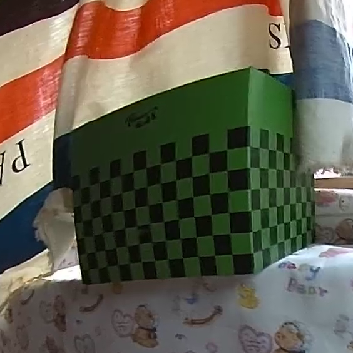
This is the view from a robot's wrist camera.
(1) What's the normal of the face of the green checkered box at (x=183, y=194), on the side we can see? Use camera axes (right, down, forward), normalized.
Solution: x=-0.60, y=0.00, z=-0.80
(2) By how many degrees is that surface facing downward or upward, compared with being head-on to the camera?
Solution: 3° down
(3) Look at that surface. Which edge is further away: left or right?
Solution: left
